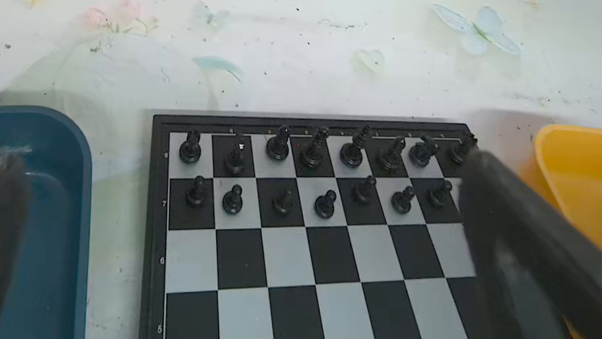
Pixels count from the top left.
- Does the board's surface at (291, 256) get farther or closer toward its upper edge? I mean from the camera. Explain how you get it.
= Normal (right, down, forward): [0.29, -0.46, -0.84]
Result: Farther
